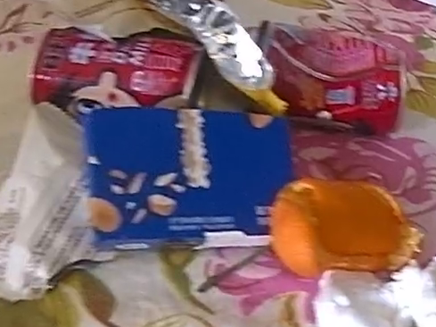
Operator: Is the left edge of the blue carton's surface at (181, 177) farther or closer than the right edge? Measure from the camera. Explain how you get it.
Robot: Normal (right, down, forward): [0.26, -0.37, -0.89]
Result: closer
